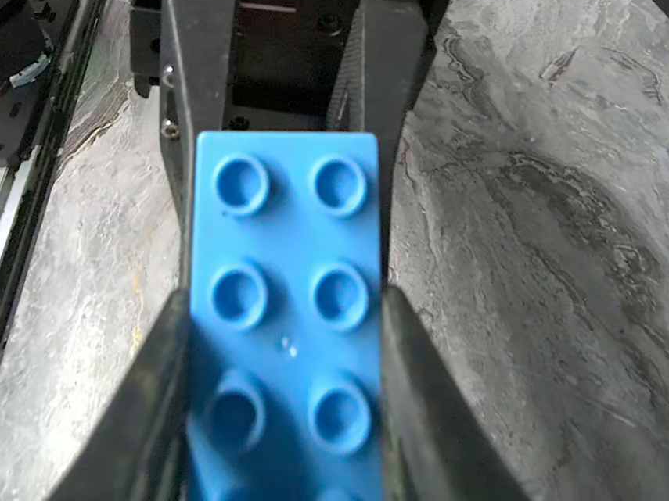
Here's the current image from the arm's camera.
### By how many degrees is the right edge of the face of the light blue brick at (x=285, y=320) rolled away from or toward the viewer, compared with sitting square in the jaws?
away from the viewer by 4°

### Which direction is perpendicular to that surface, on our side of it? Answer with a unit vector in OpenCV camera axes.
x=0.15, y=0.03, z=-0.99

